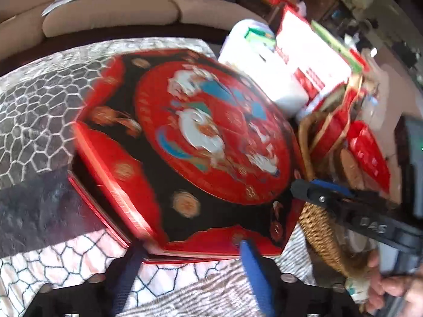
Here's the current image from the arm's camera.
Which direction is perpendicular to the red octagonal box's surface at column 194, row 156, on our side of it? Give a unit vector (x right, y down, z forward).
x=0.52, y=-0.48, z=-0.71

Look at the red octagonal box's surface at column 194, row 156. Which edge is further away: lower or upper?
upper

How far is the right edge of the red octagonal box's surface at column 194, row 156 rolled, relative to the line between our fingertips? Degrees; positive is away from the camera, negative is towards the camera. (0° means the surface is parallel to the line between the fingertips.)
25

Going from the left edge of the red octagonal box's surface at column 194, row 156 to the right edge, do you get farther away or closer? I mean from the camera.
farther away

